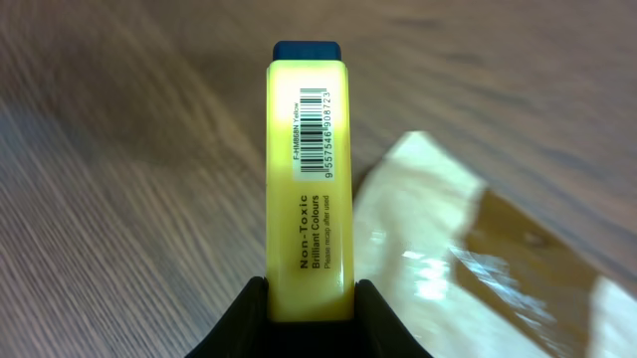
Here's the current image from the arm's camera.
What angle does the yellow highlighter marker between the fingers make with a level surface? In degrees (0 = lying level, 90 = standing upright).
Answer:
0 degrees.
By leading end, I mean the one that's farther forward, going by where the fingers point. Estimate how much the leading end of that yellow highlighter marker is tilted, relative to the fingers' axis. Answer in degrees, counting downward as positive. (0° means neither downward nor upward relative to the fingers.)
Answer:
-54
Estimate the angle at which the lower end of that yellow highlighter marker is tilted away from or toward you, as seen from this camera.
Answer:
Toward me by 13 degrees.
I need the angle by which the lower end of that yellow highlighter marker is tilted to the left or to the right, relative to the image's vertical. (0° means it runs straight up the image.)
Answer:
To the right by 1 degree.
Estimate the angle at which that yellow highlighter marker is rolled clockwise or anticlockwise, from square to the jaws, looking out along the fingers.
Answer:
Anticlockwise by 2 degrees.
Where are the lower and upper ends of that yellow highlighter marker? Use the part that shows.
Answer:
(x=310, y=321) and (x=306, y=42)
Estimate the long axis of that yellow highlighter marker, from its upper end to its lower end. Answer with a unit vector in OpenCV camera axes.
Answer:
[0.02, 0.98, -0.19]
